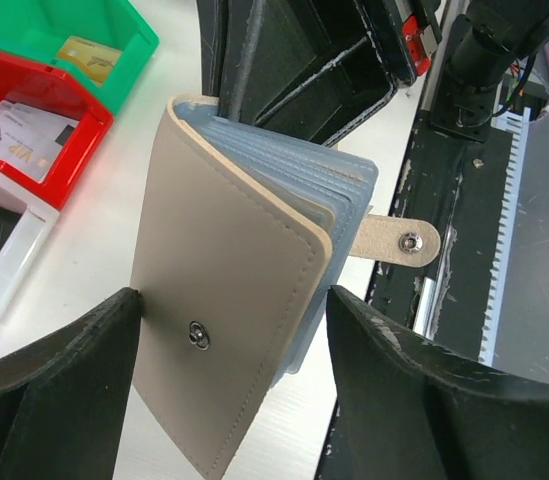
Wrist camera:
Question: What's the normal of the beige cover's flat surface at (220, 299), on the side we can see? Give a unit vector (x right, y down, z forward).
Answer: [-0.54, 0.22, -0.82]

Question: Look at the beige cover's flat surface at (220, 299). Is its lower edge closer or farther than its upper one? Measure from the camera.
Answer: farther

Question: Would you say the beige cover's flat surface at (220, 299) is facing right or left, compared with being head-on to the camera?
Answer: left

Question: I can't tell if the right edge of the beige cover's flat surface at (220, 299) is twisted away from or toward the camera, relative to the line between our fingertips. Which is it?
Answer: toward

